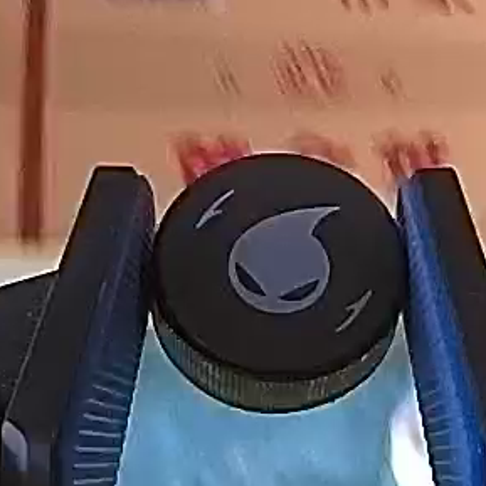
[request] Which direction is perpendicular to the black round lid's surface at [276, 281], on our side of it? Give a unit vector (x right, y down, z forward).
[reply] (0.01, -0.31, -0.95)
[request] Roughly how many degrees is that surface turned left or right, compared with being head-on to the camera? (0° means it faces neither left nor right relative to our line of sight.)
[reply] 2 degrees right.
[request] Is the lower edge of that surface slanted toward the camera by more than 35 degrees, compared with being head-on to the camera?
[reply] Nope.
